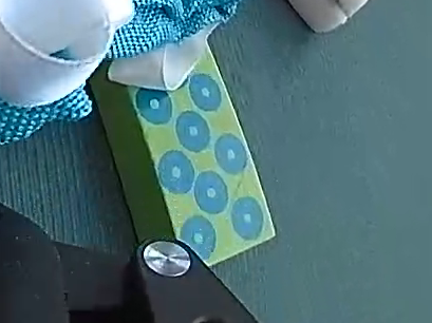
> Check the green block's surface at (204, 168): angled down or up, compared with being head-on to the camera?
up
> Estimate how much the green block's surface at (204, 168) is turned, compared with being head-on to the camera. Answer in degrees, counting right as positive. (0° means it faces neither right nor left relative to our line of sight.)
38
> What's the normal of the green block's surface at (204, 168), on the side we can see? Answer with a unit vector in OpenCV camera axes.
(0.60, -0.33, -0.73)
